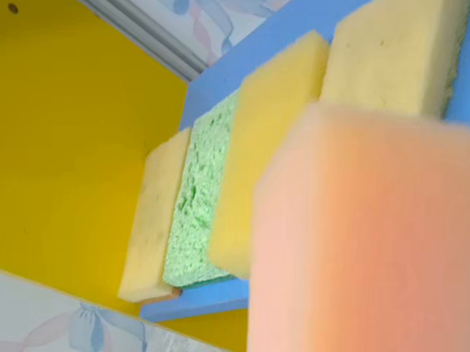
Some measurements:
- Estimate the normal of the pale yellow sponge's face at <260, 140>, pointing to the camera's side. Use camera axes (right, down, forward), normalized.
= x=-0.79, y=-0.44, z=-0.43
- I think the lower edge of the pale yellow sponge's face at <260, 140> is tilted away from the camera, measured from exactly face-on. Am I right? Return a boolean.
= false
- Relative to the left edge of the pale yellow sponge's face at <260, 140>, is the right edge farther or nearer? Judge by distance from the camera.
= nearer
